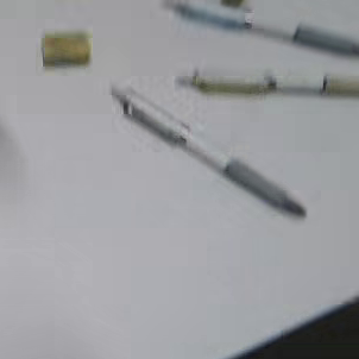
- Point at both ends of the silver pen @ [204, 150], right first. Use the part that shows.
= [304, 215] and [112, 89]
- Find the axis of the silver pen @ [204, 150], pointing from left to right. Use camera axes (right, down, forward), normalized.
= (0.80, 0.59, -0.12)
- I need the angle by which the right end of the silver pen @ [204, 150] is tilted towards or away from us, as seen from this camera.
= 7 degrees towards
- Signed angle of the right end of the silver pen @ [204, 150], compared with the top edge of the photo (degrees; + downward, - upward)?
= 33
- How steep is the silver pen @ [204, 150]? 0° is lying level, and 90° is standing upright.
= 1 degree
